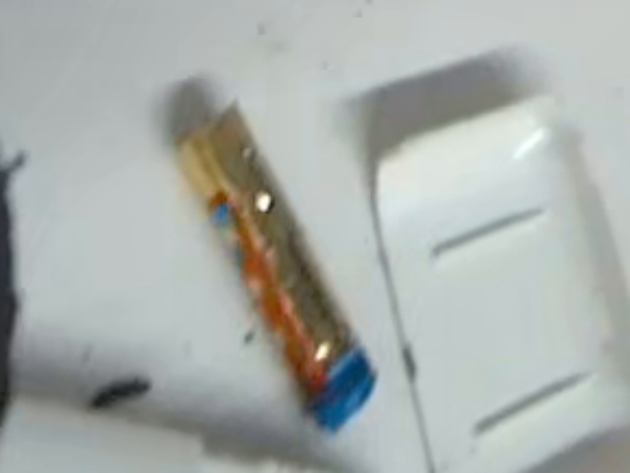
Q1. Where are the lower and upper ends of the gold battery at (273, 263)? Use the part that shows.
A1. (352, 414) and (200, 120)

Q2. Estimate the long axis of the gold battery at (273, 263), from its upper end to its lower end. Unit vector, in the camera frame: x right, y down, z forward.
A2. (0.56, 0.83, 0.04)

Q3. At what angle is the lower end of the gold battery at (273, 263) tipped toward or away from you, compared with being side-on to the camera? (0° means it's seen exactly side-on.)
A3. 2 degrees away.

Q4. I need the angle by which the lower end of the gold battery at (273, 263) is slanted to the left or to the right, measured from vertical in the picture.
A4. 27 degrees right.

